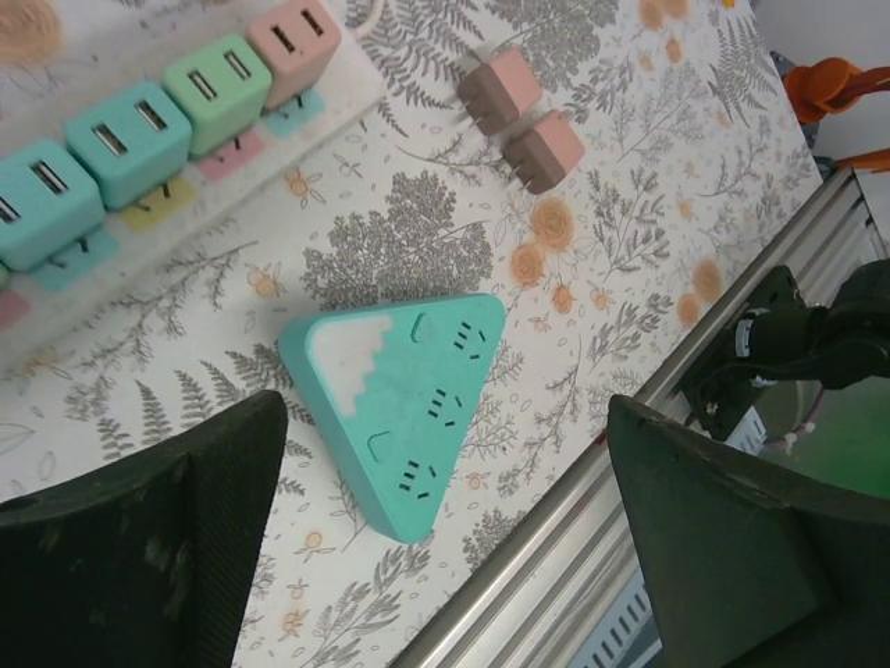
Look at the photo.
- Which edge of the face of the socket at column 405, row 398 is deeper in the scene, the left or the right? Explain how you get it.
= Normal (right, down, forward): x=0.64, y=0.01, z=-0.77
Result: right
